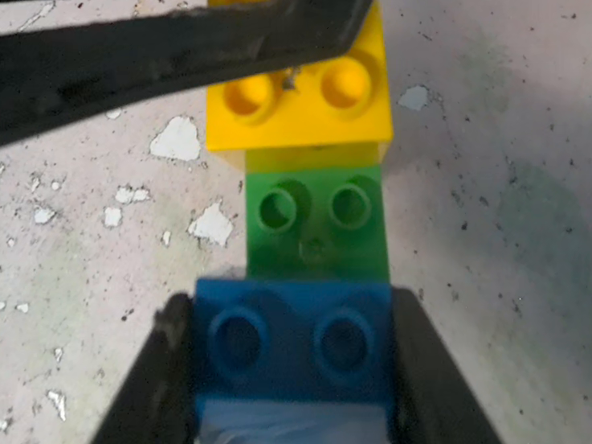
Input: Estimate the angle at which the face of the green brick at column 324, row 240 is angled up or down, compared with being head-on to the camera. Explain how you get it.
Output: Normal (right, down, forward): (0.00, 0.16, -0.99)
Result: 11° down
